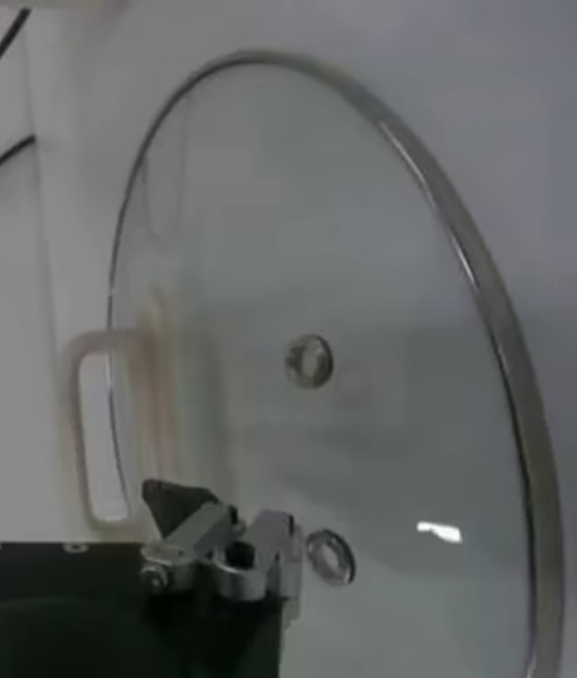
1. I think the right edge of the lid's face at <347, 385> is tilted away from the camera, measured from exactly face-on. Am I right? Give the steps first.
Normal (right, down, forward): [-0.81, 0.11, -0.58]
Result: No
